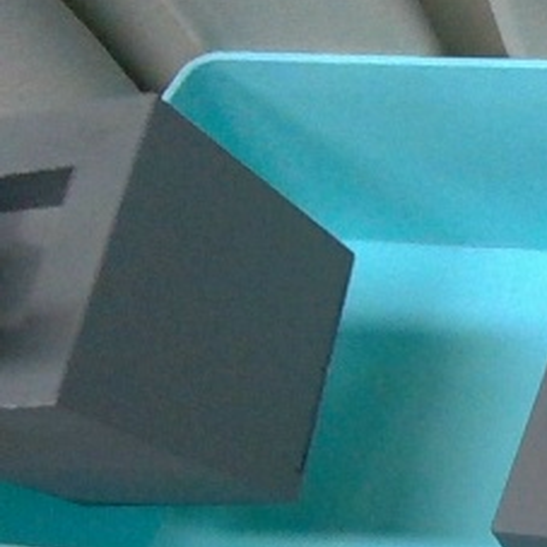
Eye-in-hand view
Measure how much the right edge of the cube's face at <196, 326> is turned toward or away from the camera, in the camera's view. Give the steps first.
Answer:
Normal (right, down, forward): x=0.70, y=-0.13, z=-0.70
Result: 41 deg away.
